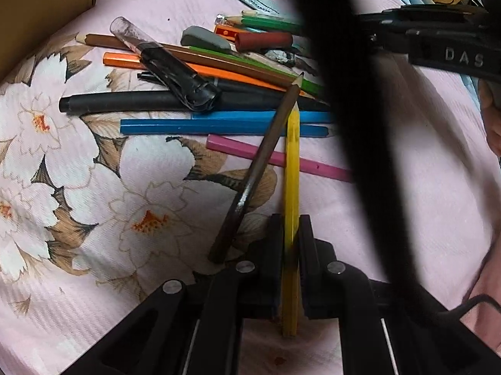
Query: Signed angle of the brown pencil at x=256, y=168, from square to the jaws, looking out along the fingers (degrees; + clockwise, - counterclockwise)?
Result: 26
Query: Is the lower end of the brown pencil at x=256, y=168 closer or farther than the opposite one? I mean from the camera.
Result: Closer
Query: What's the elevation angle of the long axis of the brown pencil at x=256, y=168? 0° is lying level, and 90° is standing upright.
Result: 5°
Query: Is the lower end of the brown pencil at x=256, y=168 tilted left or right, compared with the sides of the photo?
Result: Left
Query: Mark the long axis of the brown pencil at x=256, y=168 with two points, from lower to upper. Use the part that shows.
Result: x=214, y=262 and x=302, y=74
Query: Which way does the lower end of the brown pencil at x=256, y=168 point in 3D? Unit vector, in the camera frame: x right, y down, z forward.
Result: x=-0.41, y=0.90, z=-0.17
